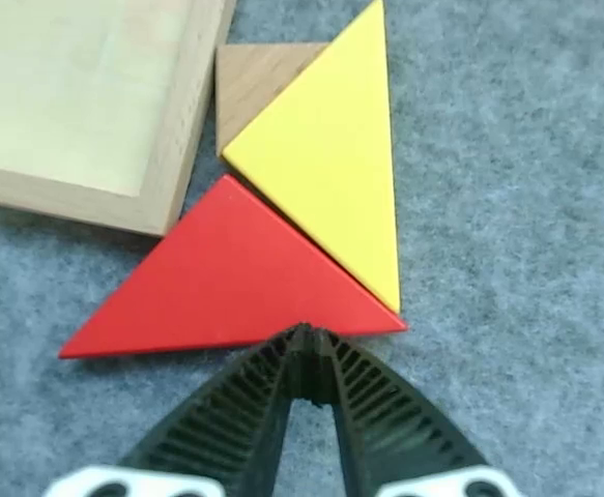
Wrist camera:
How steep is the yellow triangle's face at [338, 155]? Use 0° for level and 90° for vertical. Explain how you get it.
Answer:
Normal (right, down, forward): x=-0.06, y=-0.14, z=-0.99
Up: x=-0.06, y=-0.14, z=-0.99
Result: 0 degrees
